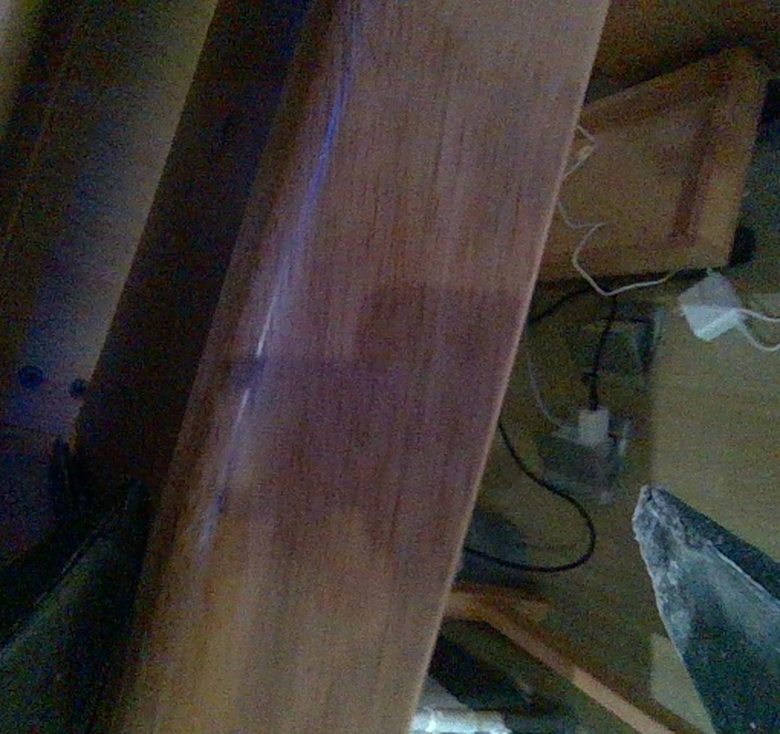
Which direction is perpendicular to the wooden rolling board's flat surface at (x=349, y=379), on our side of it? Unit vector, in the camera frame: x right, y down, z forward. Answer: (0.40, 0.06, -0.91)
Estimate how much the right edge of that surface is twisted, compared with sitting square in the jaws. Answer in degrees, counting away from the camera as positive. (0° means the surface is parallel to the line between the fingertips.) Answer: 18
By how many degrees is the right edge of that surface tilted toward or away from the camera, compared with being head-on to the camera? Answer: 20 degrees away
